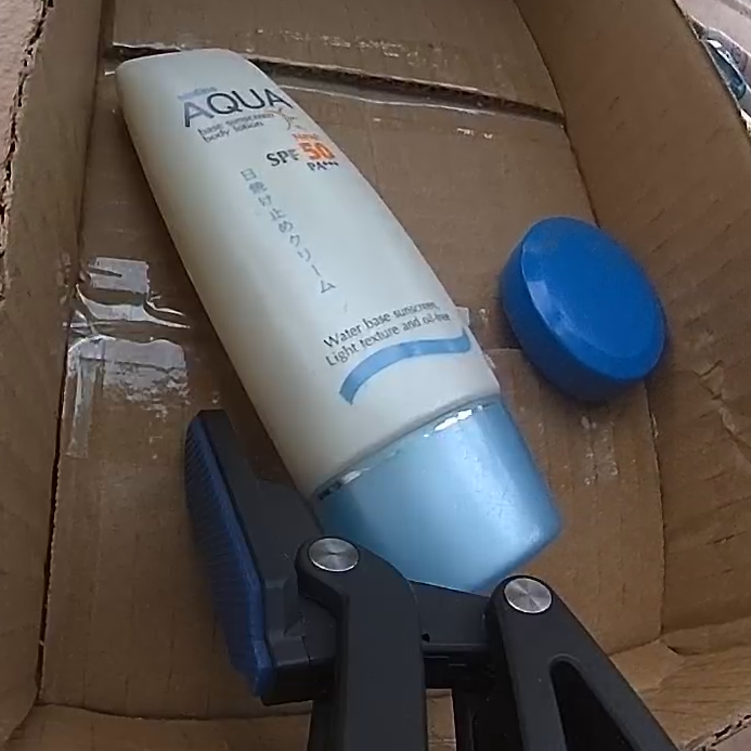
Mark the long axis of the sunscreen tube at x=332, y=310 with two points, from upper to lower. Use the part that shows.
x=149, y=43 and x=487, y=590
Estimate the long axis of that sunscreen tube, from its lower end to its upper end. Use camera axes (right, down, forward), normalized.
[-0.51, -0.83, 0.23]
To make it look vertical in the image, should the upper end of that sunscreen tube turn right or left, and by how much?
turn it right by 32°
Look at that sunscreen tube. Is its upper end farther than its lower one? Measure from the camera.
yes
